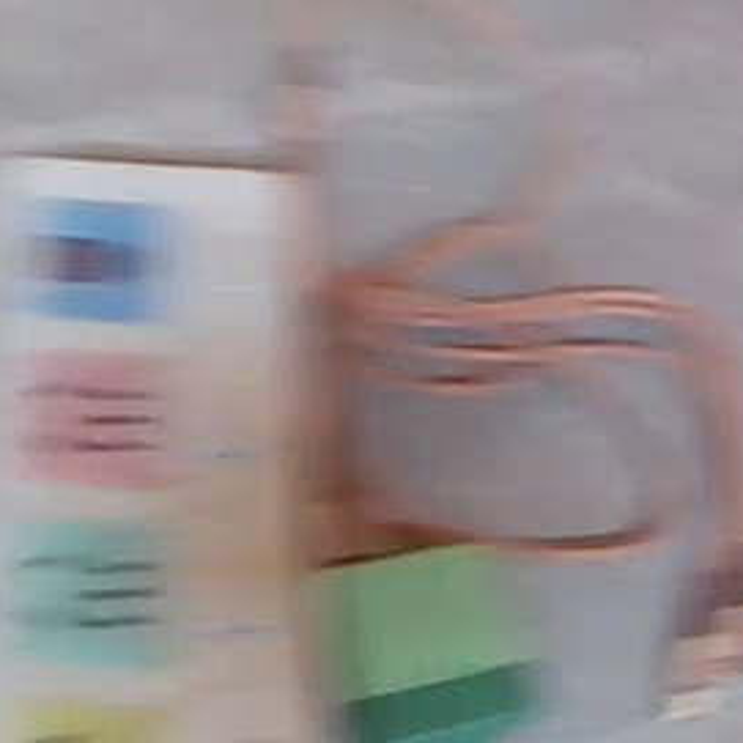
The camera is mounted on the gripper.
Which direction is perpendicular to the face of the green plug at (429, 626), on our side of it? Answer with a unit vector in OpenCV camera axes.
[0.14, -0.50, -0.85]
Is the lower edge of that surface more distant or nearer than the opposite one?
Nearer.
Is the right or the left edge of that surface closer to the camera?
The left edge.
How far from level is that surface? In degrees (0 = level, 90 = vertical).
4°.
